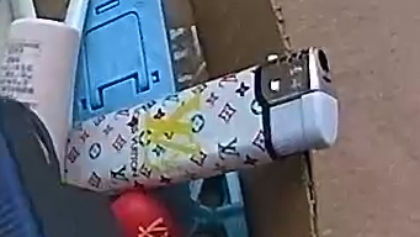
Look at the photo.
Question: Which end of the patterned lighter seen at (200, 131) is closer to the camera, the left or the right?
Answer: right

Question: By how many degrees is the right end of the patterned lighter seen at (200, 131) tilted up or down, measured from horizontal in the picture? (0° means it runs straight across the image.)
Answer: 17 deg up

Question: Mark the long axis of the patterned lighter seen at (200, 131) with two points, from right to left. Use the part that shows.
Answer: (334, 88) and (62, 169)

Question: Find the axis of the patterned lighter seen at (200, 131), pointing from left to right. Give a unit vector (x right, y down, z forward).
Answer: x=0.80, y=-0.22, z=-0.56

